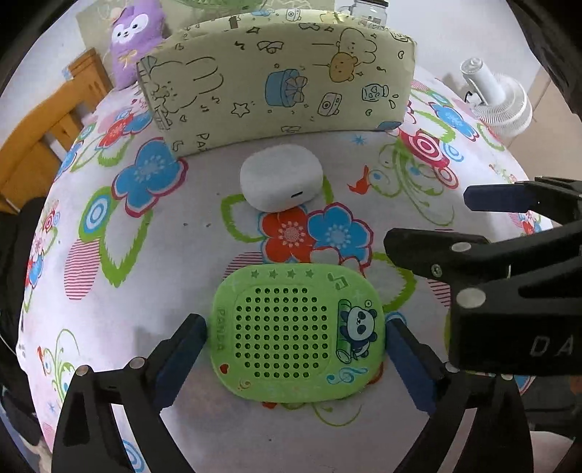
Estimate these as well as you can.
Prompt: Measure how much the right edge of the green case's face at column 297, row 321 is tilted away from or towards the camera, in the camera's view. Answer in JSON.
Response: {"direction": "none", "degrees": 0}

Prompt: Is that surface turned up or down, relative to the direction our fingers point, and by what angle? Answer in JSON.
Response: {"direction": "up", "degrees": 37}

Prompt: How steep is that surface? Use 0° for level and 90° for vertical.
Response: 1 degree.

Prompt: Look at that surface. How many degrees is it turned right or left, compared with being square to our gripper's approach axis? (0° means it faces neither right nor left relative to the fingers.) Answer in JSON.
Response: {"direction": "left", "degrees": 2}

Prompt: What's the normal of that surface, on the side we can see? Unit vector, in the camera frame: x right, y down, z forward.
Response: (-0.02, -0.44, -0.90)

